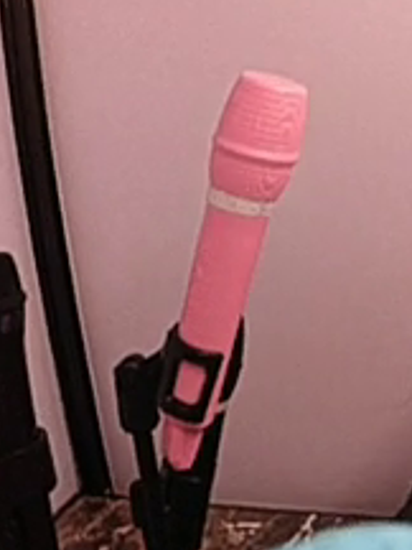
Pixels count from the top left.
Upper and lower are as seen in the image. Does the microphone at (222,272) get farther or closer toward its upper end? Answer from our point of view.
closer
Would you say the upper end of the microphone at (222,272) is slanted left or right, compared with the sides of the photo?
right
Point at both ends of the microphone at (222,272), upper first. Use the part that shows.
(273,75) and (178,470)
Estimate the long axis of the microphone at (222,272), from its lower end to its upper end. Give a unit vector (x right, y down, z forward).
(0.20, -0.90, -0.38)
